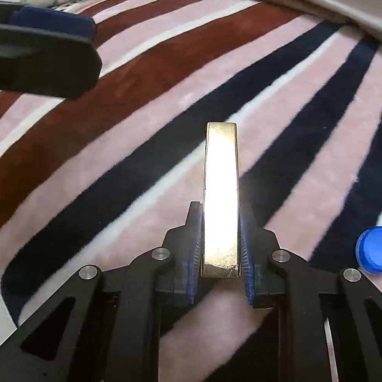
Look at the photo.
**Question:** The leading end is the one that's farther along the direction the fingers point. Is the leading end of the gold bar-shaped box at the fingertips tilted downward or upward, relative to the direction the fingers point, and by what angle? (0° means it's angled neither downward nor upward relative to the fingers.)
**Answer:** Up by 44°

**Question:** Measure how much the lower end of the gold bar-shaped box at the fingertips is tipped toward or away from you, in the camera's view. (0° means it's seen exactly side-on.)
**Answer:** Toward by 22°

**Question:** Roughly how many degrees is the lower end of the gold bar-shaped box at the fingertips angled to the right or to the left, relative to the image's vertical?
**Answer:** Left by 1°

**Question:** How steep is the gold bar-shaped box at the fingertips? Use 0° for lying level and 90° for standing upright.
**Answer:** 4°

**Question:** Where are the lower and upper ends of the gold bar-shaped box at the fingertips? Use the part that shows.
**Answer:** (219,277) and (222,122)

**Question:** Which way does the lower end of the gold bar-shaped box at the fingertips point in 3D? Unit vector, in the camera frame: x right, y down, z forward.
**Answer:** x=-0.08, y=0.93, z=-0.36

